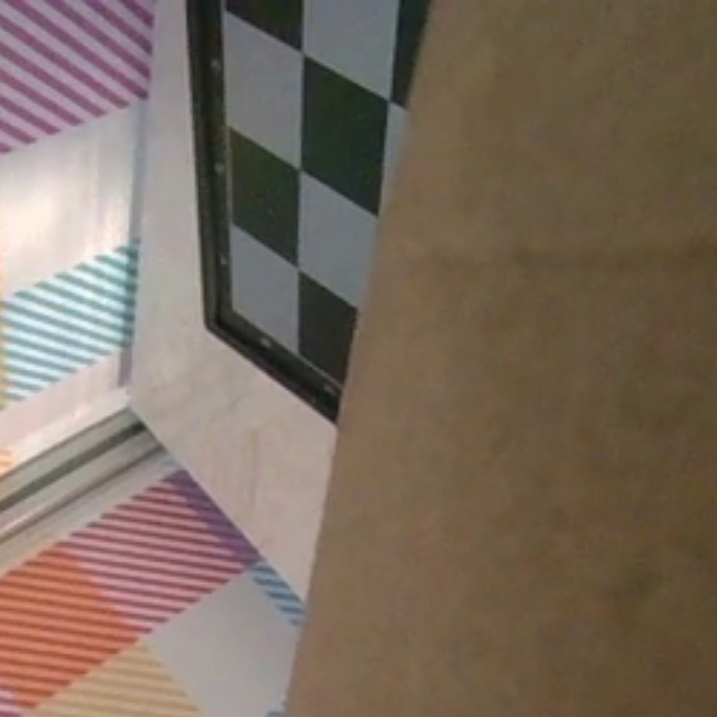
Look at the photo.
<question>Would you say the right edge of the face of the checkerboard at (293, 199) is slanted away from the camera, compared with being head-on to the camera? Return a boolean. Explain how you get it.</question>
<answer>Normal (right, down, forward): [-0.72, 0.41, -0.57]
Result: false</answer>
